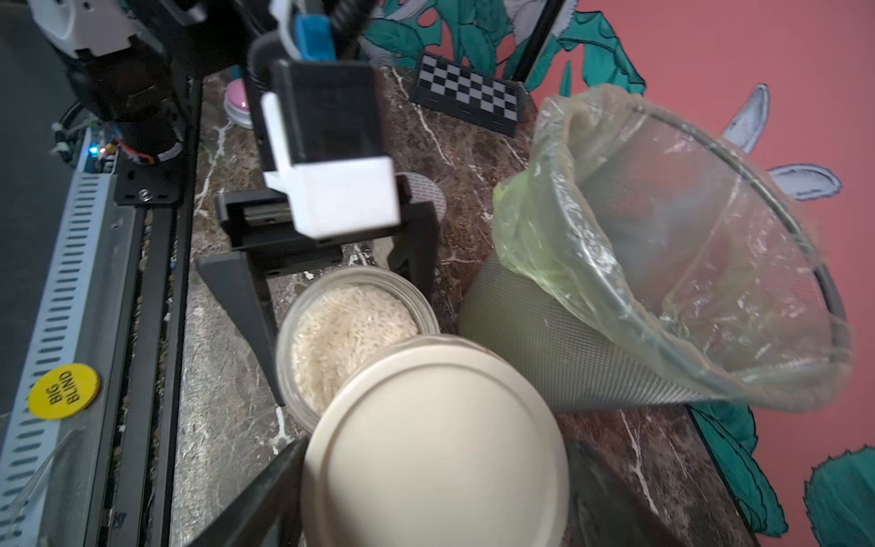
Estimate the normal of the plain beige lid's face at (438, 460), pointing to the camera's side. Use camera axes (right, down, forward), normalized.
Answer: x=0.07, y=-0.06, z=-1.00
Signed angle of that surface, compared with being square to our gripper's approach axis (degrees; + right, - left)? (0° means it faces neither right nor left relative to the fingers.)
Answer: 4
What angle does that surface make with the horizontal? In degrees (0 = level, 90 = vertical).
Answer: 28 degrees.
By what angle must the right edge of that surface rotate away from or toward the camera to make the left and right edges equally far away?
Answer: Turn it 5 degrees toward the camera.
